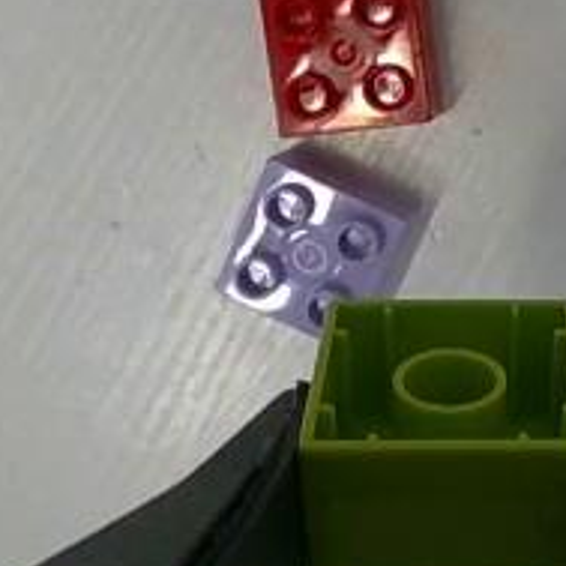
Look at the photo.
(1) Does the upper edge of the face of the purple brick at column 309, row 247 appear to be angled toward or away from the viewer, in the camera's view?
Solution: toward
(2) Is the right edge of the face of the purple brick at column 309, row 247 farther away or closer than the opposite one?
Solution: closer
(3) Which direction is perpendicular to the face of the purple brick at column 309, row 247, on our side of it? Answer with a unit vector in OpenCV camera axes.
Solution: (-0.24, 0.17, -0.96)
